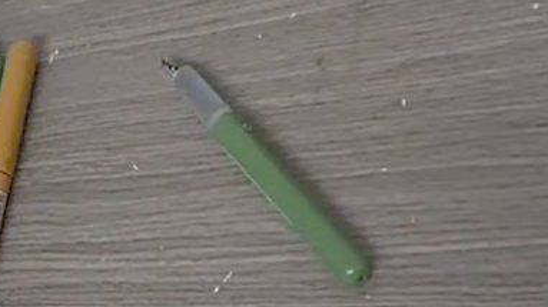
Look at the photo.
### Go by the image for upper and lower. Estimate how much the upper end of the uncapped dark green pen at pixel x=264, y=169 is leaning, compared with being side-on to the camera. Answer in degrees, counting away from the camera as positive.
38

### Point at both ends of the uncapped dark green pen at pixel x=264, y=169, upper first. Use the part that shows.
x=166, y=58 and x=363, y=282

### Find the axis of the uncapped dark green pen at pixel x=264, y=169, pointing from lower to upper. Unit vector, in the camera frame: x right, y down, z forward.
[-0.55, -0.57, 0.61]

